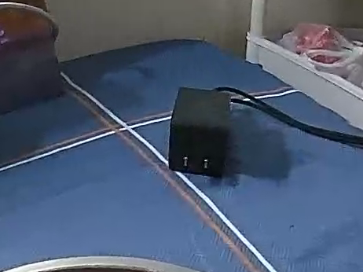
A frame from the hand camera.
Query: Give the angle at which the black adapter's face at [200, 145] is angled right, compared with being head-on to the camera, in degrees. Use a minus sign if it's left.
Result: 0
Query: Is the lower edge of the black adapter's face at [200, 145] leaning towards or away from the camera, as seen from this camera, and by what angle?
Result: away from the camera by 26°
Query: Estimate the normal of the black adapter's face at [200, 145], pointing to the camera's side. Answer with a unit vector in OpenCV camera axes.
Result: [-0.03, 0.42, -0.91]
